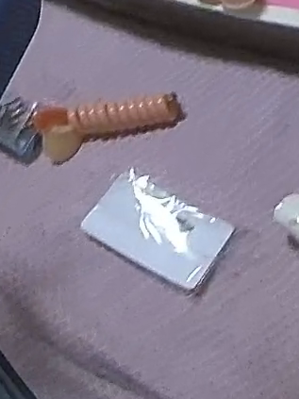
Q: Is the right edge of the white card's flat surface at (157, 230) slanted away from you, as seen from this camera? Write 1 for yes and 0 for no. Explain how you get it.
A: Normal (right, down, forward): x=-0.22, y=-0.36, z=-0.91
Result: 0
